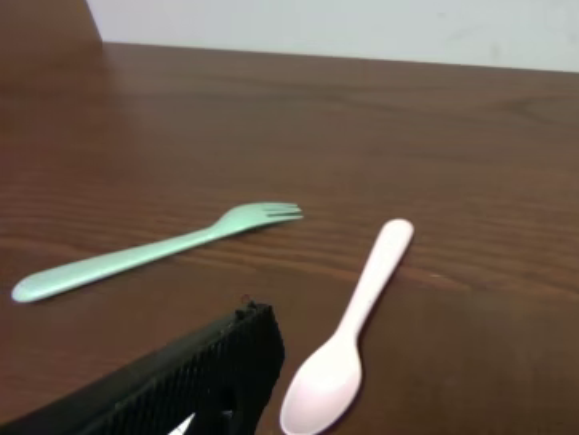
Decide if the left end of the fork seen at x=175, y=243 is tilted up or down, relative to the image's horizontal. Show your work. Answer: Ends: left x=12, y=297; right x=297, y=202
Result: Down
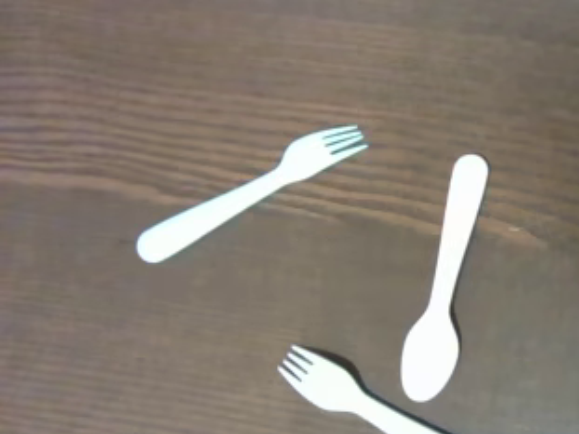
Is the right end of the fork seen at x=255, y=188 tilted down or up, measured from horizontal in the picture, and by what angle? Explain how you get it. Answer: Ends: right x=359, y=128; left x=140, y=255
Result: Up by 30°
